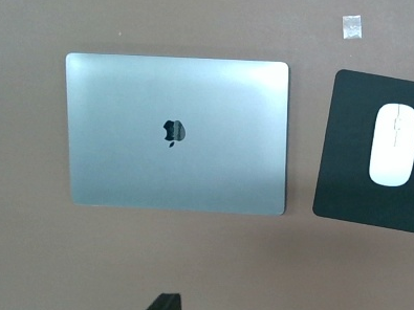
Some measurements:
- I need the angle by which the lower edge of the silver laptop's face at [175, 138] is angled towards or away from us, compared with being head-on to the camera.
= Away by 7°.
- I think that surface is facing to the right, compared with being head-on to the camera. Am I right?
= Nope.
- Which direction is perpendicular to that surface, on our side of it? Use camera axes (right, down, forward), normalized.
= x=-0.31, y=0.16, z=-0.94
